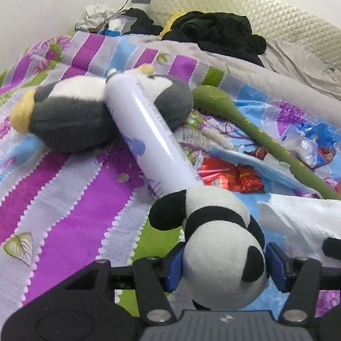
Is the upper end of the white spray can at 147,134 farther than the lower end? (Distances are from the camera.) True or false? True.
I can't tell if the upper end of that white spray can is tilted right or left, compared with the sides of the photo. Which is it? Left.
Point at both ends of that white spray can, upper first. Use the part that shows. 114,71 and 183,197
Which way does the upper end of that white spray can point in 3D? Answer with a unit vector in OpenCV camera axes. [-0.49, -0.84, 0.22]
